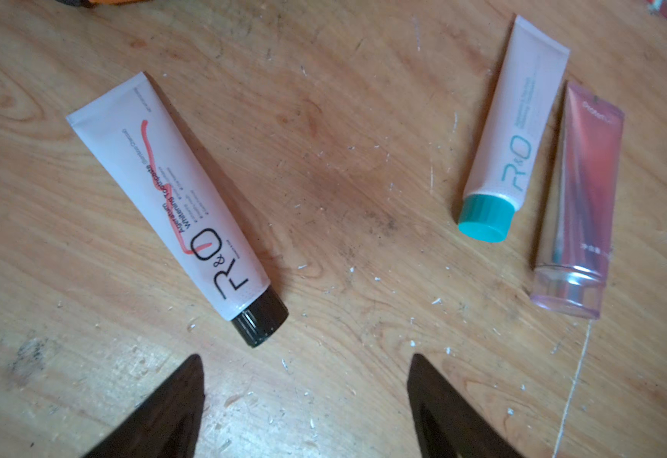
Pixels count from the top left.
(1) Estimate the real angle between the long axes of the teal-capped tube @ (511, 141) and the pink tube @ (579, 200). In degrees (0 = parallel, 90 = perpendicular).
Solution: 4 degrees
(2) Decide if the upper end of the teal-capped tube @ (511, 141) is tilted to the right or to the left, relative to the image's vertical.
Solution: to the right
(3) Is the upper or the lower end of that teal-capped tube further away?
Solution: the upper end
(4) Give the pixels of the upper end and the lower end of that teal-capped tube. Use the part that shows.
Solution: (550, 11) and (480, 240)
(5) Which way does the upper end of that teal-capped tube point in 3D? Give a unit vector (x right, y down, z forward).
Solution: [0.42, -0.86, 0.27]
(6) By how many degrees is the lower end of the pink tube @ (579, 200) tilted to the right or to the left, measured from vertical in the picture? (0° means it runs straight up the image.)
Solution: to the left by 6 degrees
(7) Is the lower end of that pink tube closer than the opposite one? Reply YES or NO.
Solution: YES
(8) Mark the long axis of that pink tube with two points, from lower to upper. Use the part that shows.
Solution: (567, 314) and (591, 76)
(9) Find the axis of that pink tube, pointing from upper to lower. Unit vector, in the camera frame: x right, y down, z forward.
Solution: [-0.36, 0.88, -0.31]
